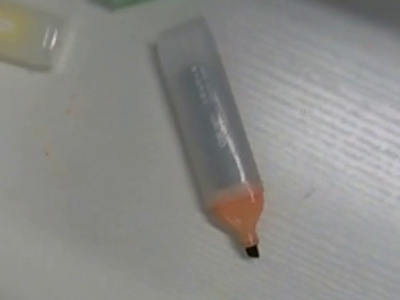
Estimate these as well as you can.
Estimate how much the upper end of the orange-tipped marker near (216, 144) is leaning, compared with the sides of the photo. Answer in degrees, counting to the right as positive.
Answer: -17
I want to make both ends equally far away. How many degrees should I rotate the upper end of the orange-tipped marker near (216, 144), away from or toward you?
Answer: turn it 7° toward me
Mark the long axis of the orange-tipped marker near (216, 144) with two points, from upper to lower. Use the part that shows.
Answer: (179, 25) and (251, 259)
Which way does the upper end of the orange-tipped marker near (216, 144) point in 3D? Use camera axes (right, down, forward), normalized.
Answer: x=-0.31, y=-0.95, z=0.12
